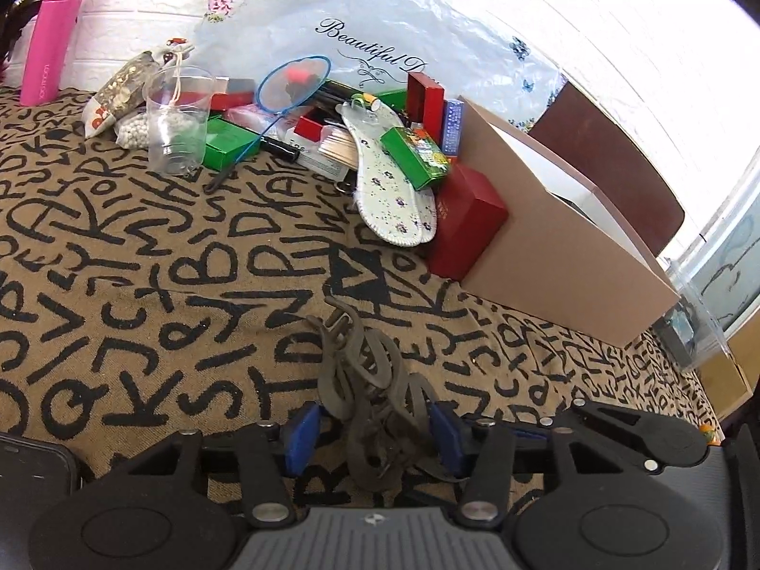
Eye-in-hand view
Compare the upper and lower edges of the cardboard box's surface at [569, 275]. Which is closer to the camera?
the upper edge
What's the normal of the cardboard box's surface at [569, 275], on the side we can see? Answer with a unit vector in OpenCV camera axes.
[0.04, 0.72, -0.69]
